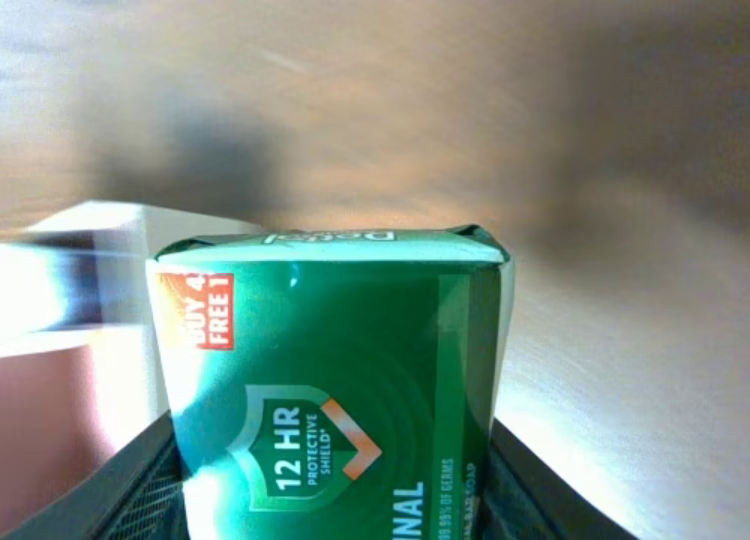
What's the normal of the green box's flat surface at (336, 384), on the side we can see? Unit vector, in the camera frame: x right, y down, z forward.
[0.02, 0.18, -0.98]
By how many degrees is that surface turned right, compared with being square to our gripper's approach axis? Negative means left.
-4
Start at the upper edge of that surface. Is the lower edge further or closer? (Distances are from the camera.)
Further
